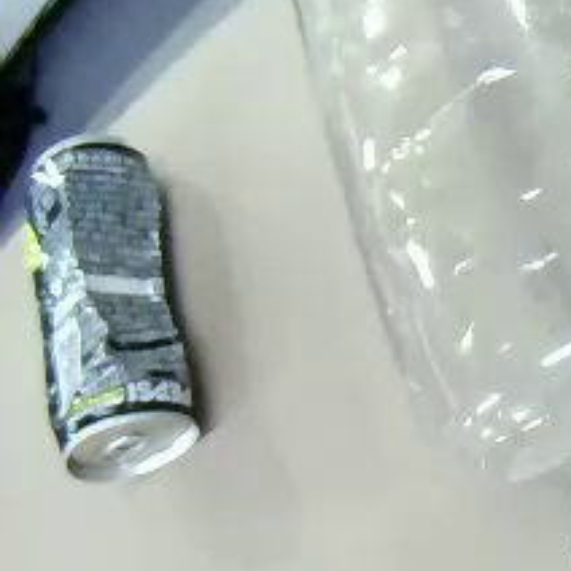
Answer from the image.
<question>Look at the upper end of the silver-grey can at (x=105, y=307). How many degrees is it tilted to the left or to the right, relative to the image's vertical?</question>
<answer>left by 6°</answer>
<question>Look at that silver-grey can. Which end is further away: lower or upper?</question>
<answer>upper</answer>
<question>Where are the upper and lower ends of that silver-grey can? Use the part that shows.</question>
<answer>(x=95, y=135) and (x=129, y=478)</answer>
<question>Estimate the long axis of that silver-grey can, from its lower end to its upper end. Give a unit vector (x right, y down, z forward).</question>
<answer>[-0.18, -0.87, 0.45]</answer>
